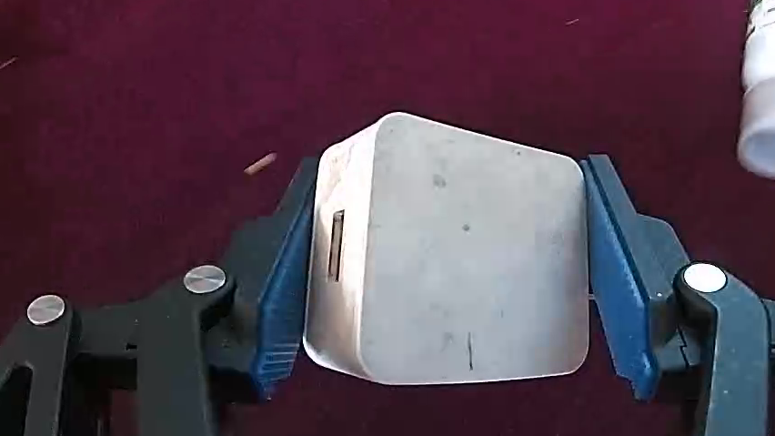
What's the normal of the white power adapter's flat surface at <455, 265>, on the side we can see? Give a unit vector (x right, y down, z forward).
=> (0.41, -0.10, -0.90)
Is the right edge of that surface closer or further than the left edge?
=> Further
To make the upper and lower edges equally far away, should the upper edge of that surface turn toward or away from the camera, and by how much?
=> Turn it toward the camera by 3 deg
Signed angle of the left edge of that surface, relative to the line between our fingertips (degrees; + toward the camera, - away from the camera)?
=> 30
